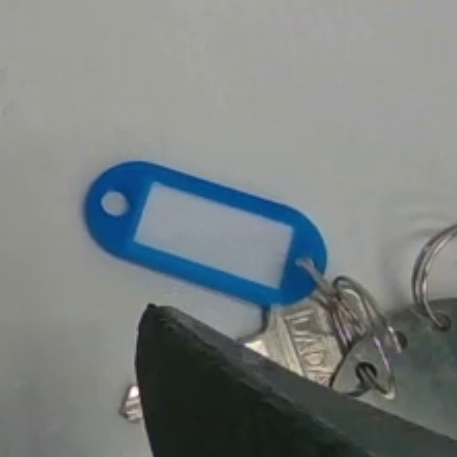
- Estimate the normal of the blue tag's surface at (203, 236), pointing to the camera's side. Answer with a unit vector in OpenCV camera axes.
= x=0.35, y=-0.21, z=-0.92
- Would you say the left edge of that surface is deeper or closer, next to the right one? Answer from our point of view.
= Closer.
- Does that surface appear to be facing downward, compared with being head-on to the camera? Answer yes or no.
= No.
